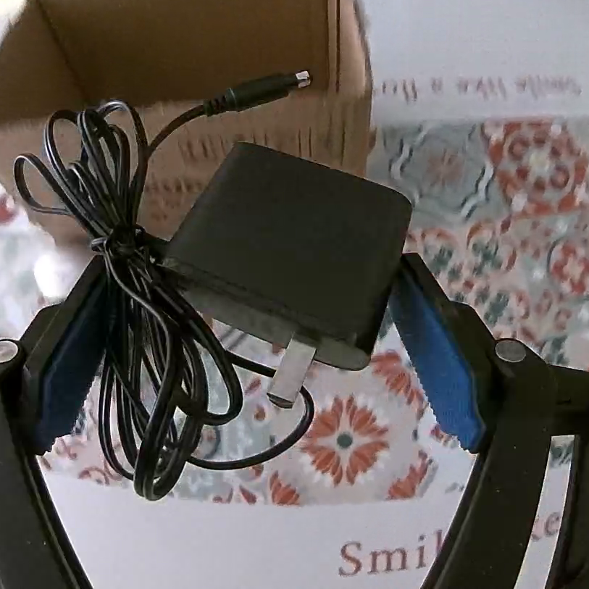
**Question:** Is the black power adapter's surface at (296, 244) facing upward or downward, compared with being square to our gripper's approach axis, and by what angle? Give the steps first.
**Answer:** Normal (right, down, forward): x=0.05, y=-0.18, z=-0.98
Fingers: x=-0.08, y=-0.56, z=0.83
Result: Upward by 44°

